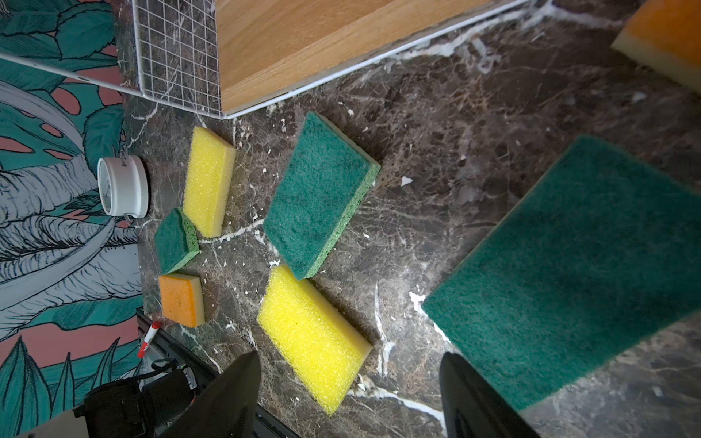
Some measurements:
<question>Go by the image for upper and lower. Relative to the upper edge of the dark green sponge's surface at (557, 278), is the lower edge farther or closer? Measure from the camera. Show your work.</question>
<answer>Normal (right, down, forward): (-0.57, 0.07, -0.82)
Result: Farther.</answer>
